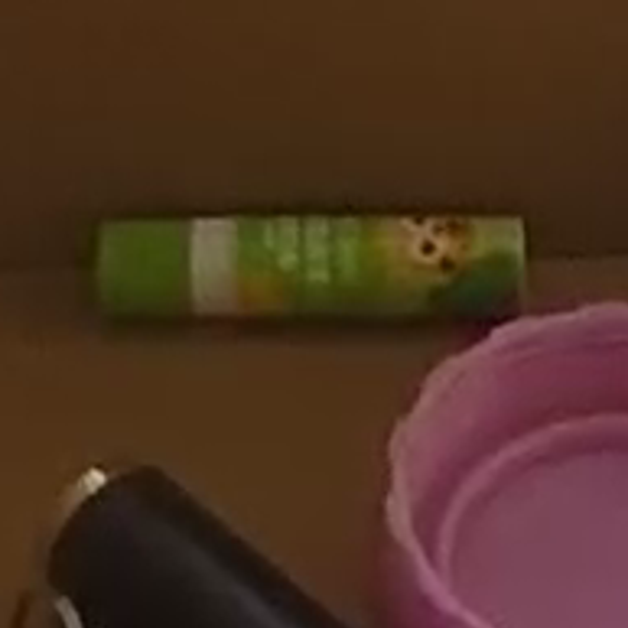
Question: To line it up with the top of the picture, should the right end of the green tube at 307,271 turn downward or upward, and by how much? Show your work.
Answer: Ends: right 528,272; left 86,270
Result: 0°

